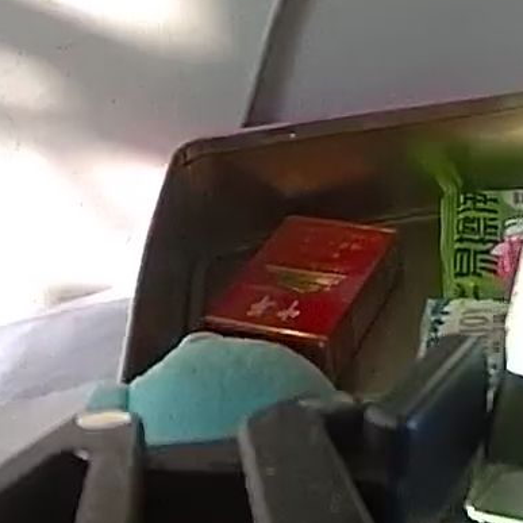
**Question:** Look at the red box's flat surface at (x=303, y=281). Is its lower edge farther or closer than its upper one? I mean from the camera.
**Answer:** closer

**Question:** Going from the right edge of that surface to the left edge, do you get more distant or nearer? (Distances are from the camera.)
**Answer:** more distant

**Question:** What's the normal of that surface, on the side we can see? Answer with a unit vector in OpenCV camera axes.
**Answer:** [-0.16, -0.85, -0.51]

